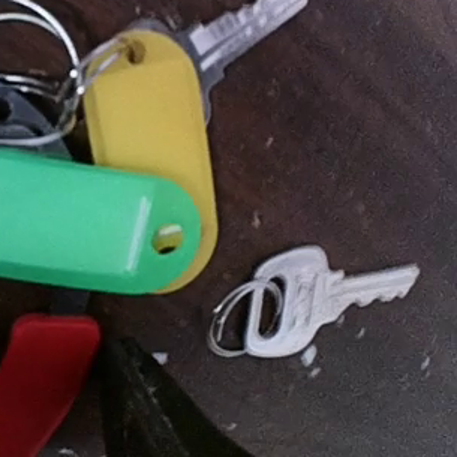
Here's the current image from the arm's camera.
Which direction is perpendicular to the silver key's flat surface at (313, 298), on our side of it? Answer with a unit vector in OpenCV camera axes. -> (0.44, 0.23, -0.87)
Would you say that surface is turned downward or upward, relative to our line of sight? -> Down
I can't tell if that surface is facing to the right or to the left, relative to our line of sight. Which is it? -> Right
